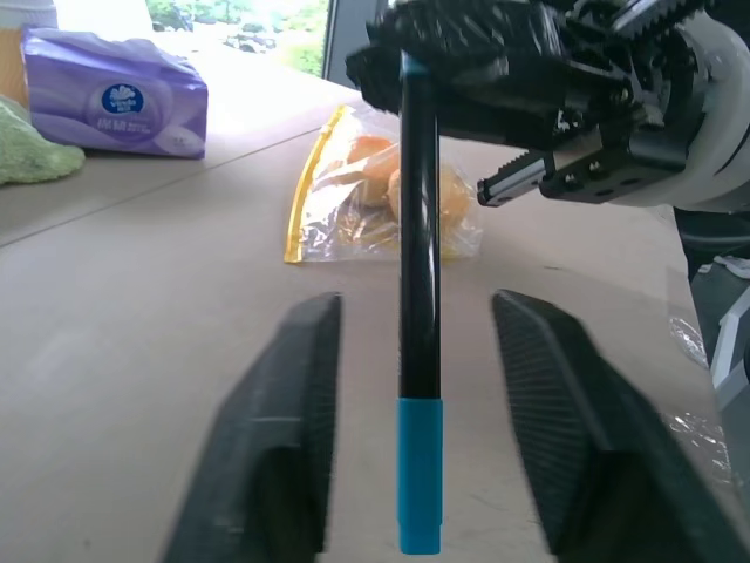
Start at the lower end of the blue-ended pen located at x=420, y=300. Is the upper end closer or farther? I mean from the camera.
Farther
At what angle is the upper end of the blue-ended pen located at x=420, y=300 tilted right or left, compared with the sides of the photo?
0 degrees
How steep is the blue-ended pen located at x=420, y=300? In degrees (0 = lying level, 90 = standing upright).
43 degrees
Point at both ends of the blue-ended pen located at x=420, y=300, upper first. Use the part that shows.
x=418, y=53 and x=421, y=554
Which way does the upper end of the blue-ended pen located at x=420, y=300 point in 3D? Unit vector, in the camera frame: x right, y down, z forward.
[0.01, -0.98, 0.19]
